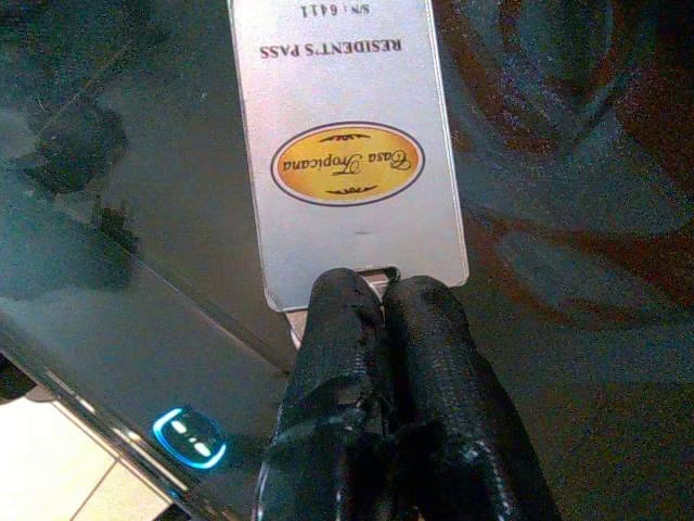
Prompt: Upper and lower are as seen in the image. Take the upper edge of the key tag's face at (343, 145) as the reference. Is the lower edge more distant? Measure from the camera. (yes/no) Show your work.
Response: Normal (right, down, forward): x=0.10, y=-0.07, z=-0.99
Result: no

